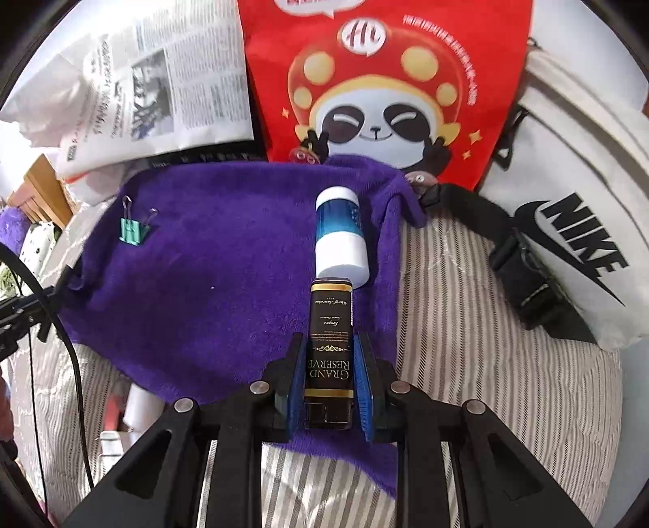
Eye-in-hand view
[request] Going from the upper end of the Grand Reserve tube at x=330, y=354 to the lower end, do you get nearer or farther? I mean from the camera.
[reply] nearer
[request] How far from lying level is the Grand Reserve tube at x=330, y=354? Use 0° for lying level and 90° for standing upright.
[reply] 1 deg
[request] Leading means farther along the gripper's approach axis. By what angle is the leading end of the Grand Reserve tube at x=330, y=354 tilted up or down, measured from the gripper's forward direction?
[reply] 45 deg up
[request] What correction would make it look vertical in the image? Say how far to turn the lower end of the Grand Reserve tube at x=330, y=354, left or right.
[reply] turn it 1 deg right
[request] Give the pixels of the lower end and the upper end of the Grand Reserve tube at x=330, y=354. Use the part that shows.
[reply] x=328, y=429 and x=332, y=278
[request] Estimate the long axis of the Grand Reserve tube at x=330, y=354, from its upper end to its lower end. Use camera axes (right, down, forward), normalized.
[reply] [-0.03, 0.84, -0.54]
